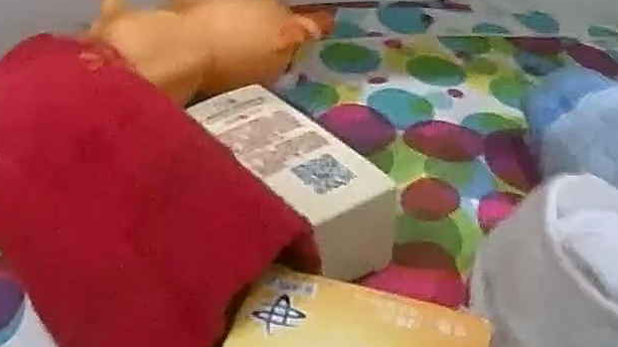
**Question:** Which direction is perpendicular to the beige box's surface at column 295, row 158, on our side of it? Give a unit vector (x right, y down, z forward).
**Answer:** (0.05, -0.78, -0.62)

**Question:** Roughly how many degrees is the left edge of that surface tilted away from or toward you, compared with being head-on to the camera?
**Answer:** 3 degrees toward

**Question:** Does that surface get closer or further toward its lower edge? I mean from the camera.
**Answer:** Closer

